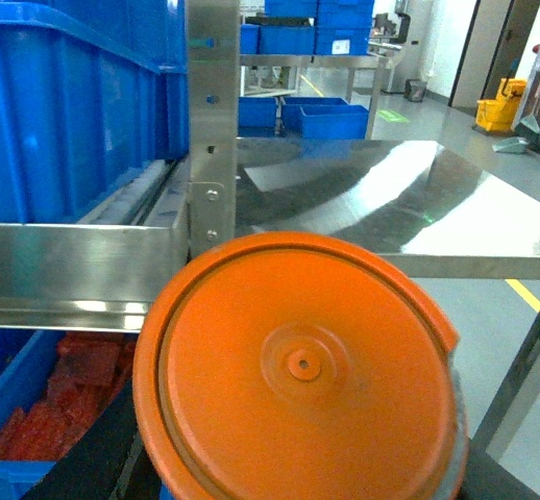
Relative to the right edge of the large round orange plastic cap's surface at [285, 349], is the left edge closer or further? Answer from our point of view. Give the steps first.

Normal (right, down, forward): [0.14, -0.23, -0.96]
Result: Closer

